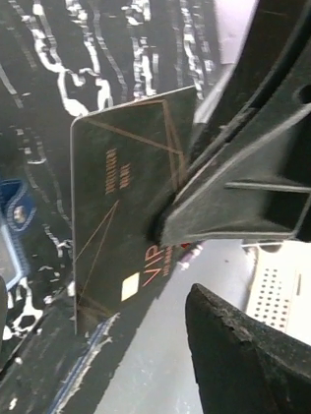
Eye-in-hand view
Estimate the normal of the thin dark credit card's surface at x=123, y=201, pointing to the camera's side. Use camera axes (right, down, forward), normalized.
(0.71, 0.41, -0.57)
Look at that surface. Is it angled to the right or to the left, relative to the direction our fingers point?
right
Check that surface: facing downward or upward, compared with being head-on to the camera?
down
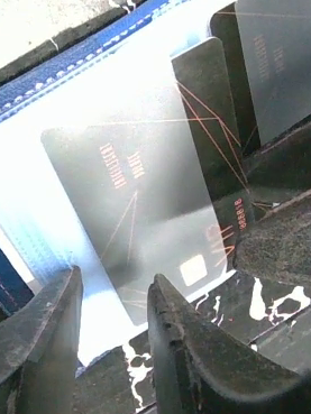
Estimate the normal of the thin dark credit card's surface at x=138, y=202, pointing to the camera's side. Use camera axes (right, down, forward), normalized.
(0.50, 0.43, -0.76)
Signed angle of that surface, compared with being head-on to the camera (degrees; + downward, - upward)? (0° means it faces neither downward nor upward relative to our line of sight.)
28
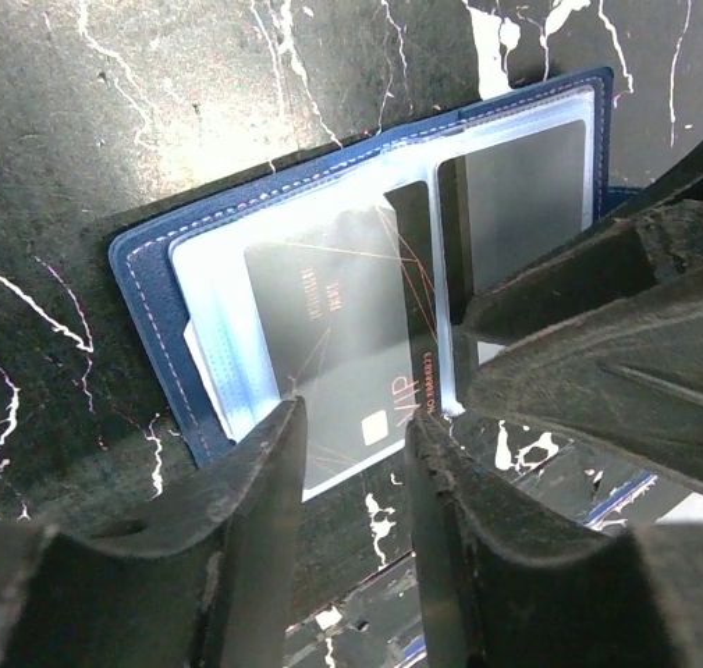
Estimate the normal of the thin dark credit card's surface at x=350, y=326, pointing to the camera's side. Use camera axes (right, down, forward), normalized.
(0.51, 0.38, -0.77)
